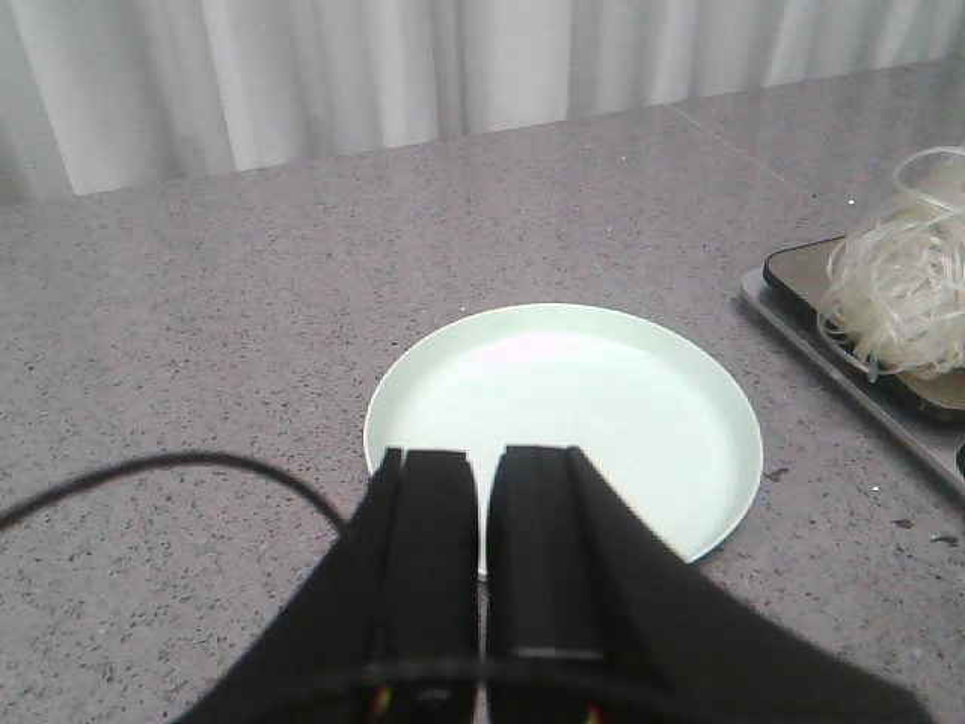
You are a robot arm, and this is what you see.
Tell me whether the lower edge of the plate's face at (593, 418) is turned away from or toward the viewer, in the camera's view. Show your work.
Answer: Normal (right, down, forward): x=-0.04, y=-0.75, z=-0.66
Result: Toward.
